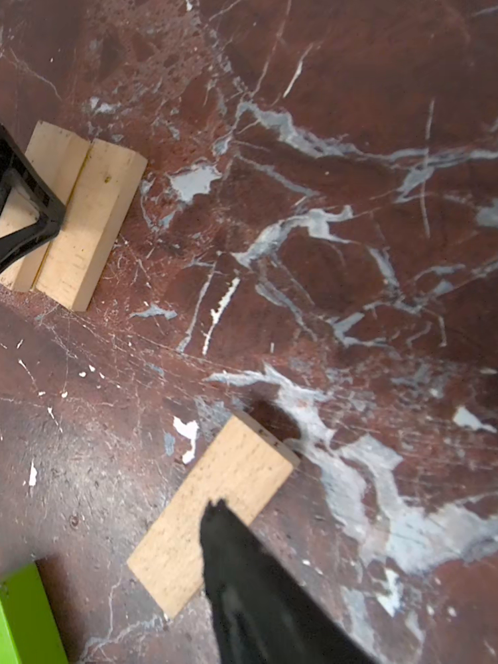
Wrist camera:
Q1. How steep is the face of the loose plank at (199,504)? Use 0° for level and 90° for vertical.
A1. 1°

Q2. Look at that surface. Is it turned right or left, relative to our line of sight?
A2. Left

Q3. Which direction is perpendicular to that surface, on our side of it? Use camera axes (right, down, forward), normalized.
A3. [-0.22, -0.01, -0.97]

